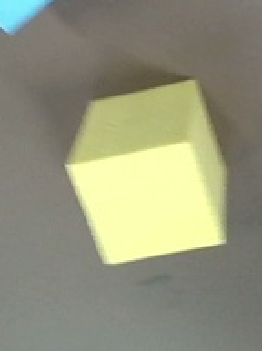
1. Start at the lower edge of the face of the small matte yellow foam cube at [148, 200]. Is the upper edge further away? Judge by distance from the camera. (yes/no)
No.
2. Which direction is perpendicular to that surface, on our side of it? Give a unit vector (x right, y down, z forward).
[-0.12, 0.58, -0.81]
